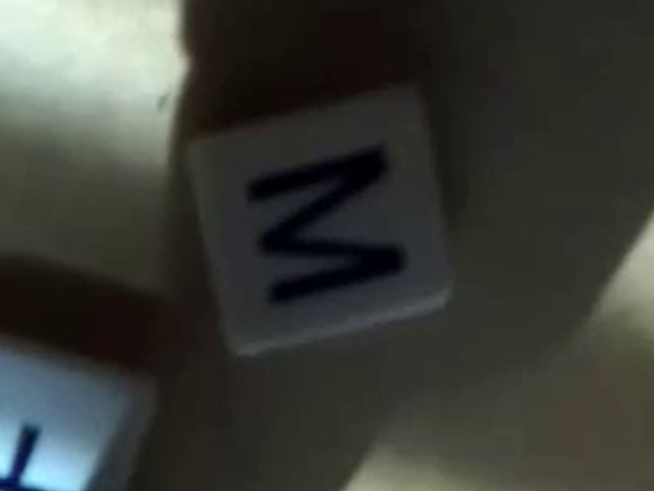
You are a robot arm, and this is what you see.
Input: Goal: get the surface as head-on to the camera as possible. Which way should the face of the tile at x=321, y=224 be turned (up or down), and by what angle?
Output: turn it 9° up
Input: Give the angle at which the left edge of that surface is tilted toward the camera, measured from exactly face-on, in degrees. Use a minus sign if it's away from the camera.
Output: 12
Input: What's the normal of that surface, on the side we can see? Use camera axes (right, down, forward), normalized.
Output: [0.21, 0.16, -0.96]
